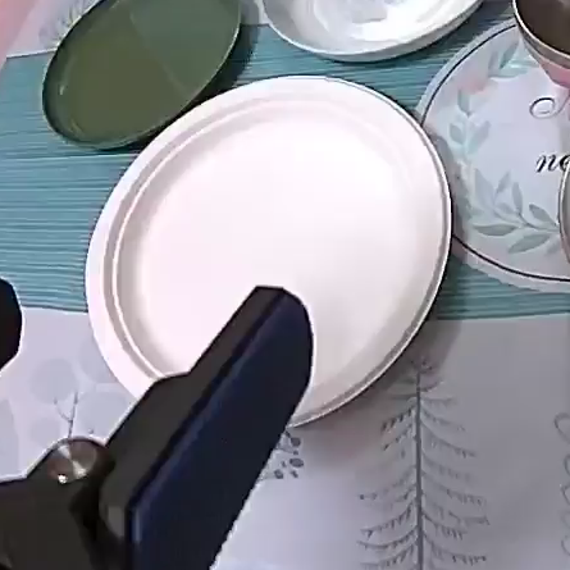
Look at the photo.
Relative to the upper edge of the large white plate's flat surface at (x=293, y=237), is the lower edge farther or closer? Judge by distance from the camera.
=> Closer
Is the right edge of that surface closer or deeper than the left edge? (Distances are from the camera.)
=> Closer
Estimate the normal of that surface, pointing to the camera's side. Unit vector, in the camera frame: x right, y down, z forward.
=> (-0.40, -0.42, -0.82)
